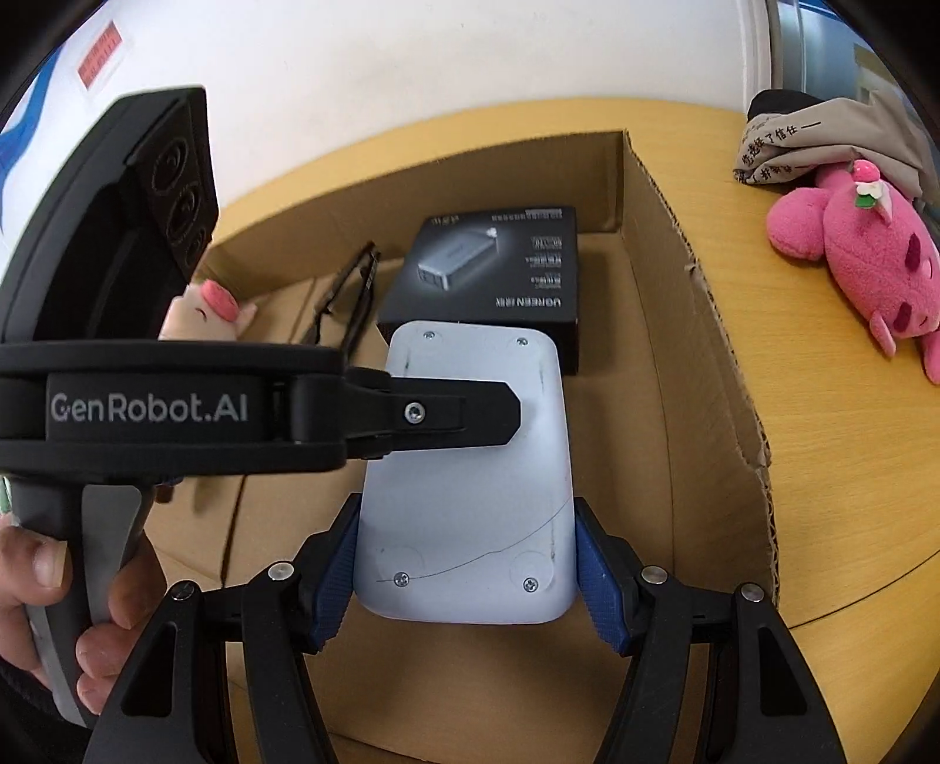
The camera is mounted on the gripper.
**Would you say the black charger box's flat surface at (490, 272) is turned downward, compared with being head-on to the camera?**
no

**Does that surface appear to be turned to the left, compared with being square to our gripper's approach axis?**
yes

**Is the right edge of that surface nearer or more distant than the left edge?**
nearer

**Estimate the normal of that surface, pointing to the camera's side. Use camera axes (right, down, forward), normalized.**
(-0.25, -0.51, -0.82)

